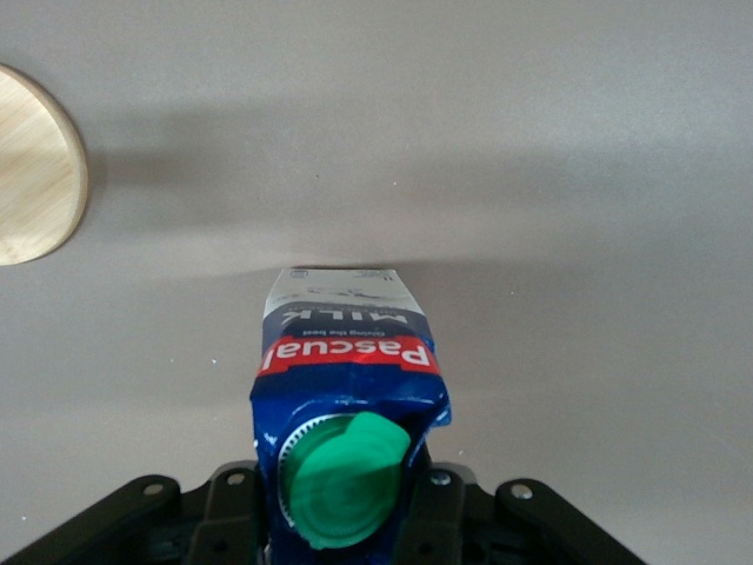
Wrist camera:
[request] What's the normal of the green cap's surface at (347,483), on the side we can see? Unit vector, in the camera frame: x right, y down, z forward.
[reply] x=0.19, y=0.12, z=-0.97
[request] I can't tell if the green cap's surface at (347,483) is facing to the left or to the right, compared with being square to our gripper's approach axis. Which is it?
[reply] right
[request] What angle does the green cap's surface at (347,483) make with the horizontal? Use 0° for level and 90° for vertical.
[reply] 12 deg
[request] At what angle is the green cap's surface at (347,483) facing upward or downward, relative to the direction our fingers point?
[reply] 3 deg down
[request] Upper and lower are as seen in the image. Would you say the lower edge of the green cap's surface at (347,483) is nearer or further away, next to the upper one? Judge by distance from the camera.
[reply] further away
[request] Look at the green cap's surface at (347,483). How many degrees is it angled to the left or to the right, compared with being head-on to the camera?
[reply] 9 deg right
